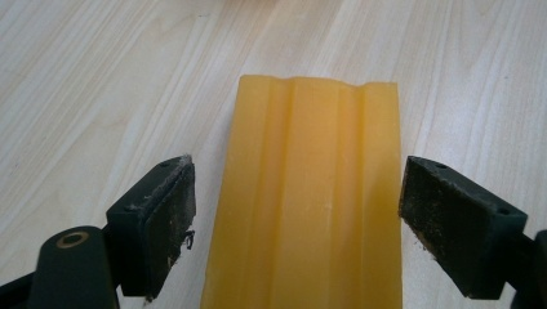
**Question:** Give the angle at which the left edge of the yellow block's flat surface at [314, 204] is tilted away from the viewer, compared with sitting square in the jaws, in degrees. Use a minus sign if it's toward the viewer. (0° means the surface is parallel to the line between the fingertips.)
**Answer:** 3

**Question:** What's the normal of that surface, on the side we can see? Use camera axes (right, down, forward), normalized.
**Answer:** [-0.05, -0.31, -0.95]

